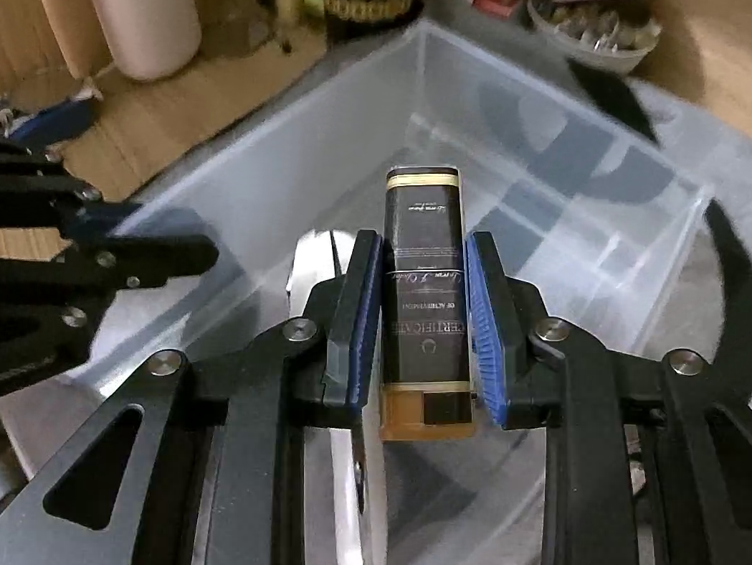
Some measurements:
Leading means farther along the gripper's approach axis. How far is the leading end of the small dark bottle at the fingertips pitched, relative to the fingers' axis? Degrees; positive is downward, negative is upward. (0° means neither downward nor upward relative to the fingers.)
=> -39
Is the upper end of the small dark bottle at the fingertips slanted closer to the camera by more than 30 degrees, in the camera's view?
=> nope
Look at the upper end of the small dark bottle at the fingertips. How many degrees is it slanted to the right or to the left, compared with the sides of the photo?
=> to the left by 1 degree
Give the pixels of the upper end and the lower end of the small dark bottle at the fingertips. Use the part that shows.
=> (423, 166) and (427, 441)
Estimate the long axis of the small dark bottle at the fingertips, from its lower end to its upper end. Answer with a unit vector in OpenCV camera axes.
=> (0.04, -0.95, 0.31)
